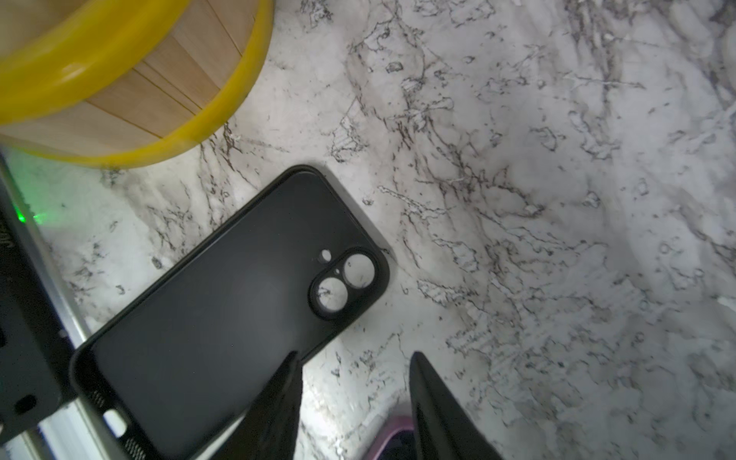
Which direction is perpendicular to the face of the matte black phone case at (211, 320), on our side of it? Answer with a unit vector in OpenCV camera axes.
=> [0.05, 0.02, -1.00]
